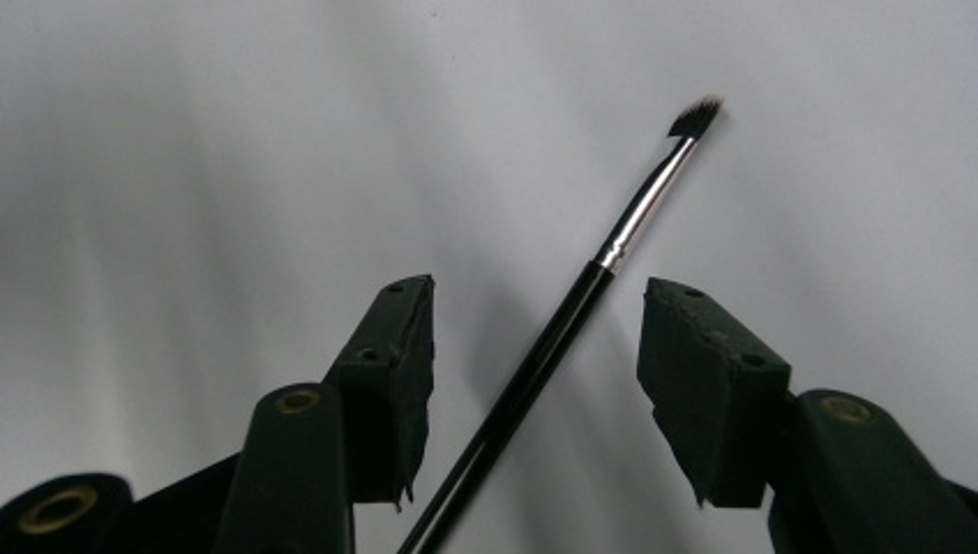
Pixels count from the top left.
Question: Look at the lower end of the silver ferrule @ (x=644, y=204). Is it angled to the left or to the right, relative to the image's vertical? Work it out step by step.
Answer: Ends: lower (x=604, y=267); upper (x=687, y=135)
Result: Left

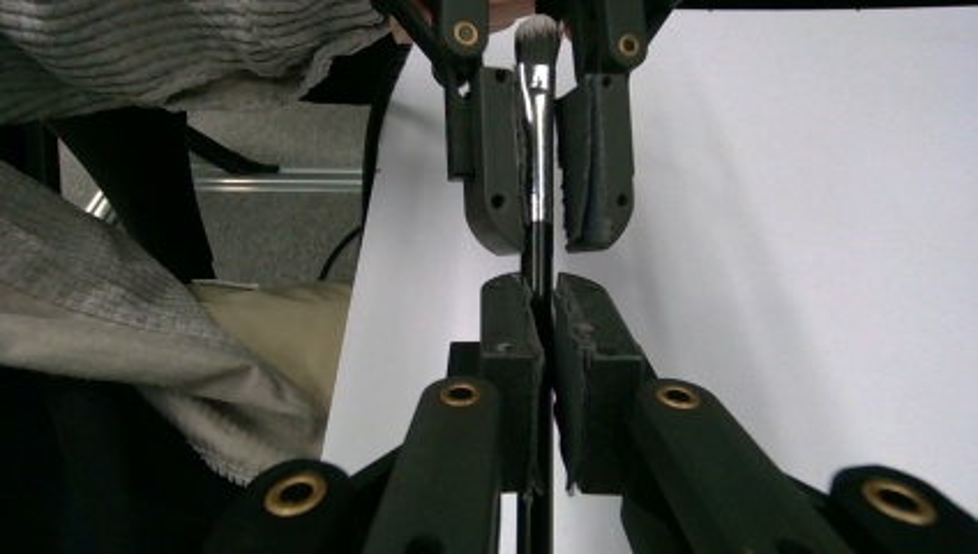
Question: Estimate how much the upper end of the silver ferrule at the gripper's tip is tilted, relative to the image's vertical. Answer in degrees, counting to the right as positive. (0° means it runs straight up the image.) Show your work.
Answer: Ends: upper (x=537, y=62); lower (x=542, y=220)
Result: -2

